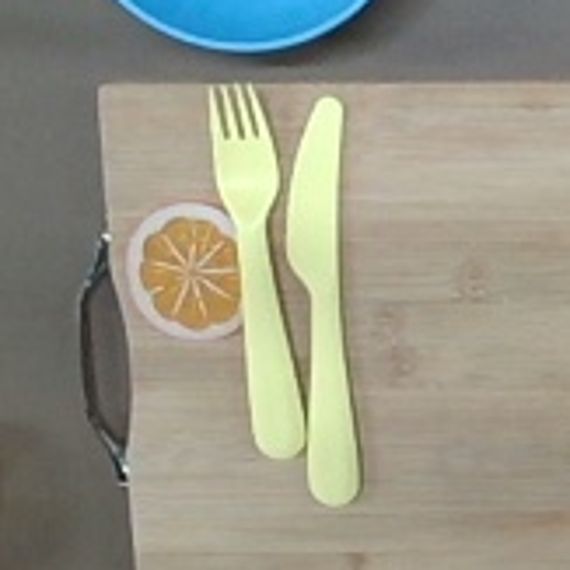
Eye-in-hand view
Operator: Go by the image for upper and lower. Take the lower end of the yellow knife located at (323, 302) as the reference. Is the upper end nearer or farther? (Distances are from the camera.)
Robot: nearer
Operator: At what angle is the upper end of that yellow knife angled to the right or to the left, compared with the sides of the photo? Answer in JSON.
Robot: {"direction": "left", "degrees": 4}
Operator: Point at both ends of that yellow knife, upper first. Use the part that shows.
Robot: (309, 99) and (337, 505)
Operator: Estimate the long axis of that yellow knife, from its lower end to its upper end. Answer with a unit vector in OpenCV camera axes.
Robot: (-0.07, -0.98, -0.19)
